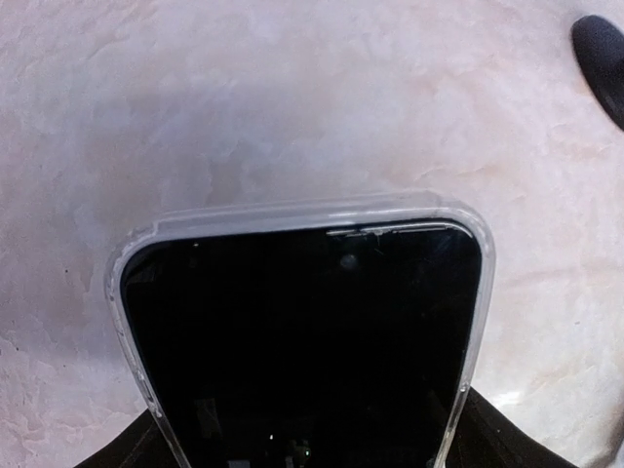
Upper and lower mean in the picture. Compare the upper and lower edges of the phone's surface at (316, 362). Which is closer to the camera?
the upper edge
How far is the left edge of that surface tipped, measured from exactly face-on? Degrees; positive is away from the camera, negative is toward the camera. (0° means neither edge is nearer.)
-6
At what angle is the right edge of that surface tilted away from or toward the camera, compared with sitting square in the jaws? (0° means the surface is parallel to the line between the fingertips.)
away from the camera by 5 deg
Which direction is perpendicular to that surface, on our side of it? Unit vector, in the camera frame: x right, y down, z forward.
x=0.08, y=0.18, z=-0.98
